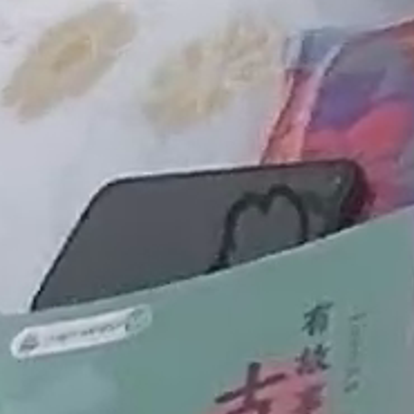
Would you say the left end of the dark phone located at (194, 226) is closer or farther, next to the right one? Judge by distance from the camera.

Farther.

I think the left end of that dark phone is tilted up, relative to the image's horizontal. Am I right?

No.

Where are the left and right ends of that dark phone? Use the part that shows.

(22, 272) and (368, 181)

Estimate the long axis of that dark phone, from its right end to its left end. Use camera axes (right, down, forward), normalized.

(-0.77, 0.19, 0.61)

